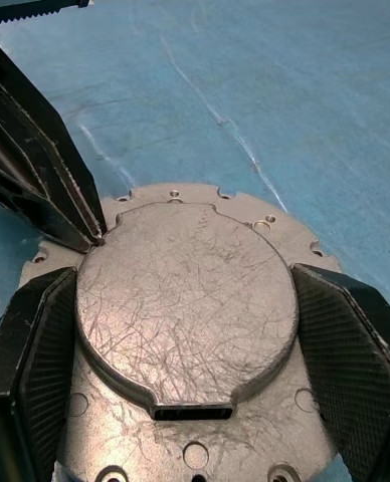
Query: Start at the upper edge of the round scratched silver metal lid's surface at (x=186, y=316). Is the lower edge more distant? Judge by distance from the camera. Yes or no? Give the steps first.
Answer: Normal (right, down, forward): [0.08, -0.65, -0.75]
Result: No.
